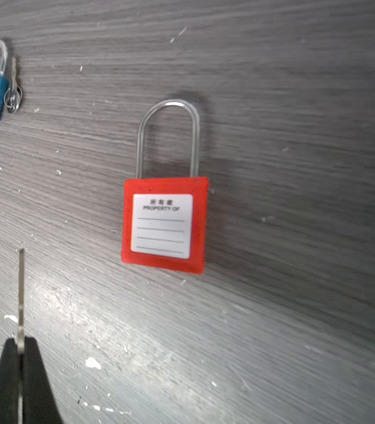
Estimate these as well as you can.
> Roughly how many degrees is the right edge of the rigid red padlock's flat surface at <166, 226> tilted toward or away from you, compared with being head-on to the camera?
8° toward.
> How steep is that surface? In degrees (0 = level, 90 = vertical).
2°.
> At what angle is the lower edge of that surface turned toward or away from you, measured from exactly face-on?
3° away.
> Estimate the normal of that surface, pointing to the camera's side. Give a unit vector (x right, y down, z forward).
[-0.07, 0.01, -1.00]
